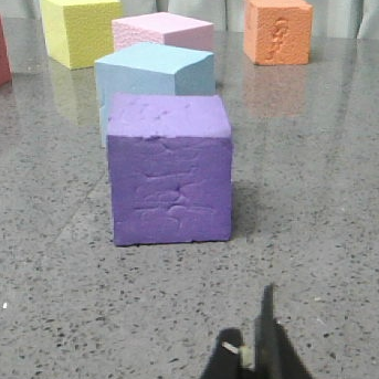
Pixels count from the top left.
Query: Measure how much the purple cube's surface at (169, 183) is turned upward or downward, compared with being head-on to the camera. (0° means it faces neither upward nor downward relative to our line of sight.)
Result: 26 degrees down
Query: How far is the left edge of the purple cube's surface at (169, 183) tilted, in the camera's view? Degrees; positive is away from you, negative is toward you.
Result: -2
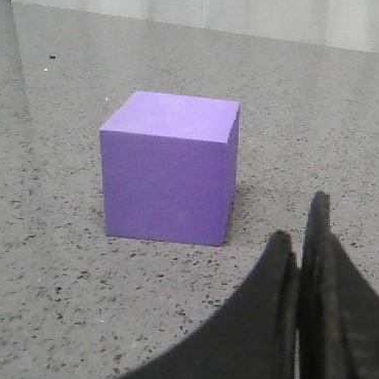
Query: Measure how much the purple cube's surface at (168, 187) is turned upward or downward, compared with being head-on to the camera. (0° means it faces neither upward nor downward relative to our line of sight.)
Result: 28 degrees down
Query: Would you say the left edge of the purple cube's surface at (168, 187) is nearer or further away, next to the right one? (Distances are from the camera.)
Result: further away
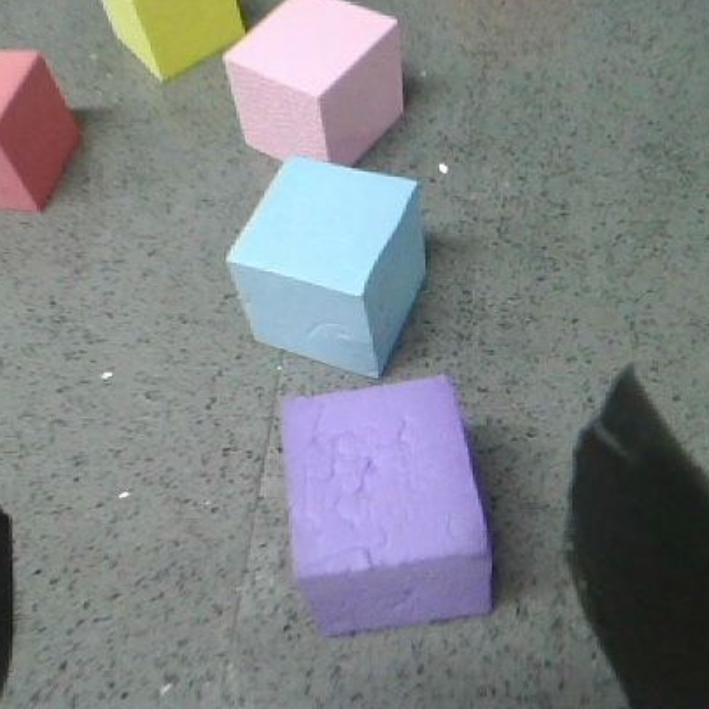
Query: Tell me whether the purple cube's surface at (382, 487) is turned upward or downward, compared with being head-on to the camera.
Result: up
